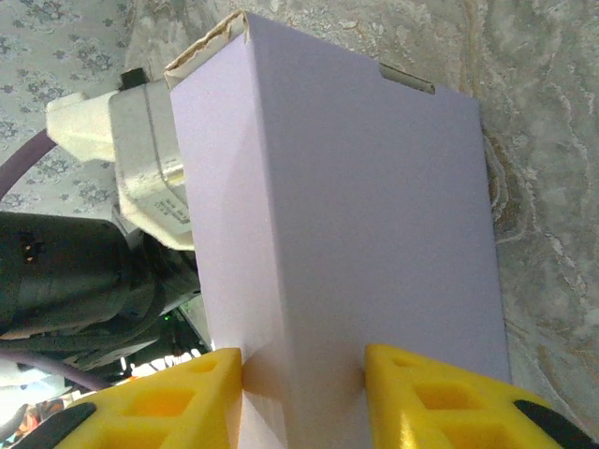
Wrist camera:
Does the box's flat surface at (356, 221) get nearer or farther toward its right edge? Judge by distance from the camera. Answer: Farther
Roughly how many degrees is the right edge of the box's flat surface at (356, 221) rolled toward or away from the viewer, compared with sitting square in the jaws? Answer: 45 degrees away
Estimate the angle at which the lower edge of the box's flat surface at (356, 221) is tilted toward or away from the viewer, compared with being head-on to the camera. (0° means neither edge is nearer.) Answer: 6 degrees toward
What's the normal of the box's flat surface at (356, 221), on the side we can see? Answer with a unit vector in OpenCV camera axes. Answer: [0.71, -0.06, -0.71]
